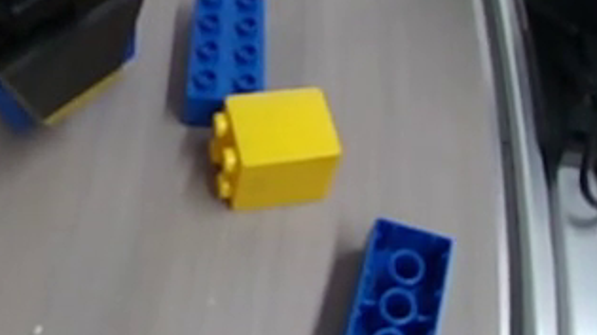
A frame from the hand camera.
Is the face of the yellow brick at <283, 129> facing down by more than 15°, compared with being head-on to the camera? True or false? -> false
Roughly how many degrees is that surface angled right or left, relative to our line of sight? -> 11° right
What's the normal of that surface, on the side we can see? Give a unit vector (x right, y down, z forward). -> (0.18, -0.52, -0.83)
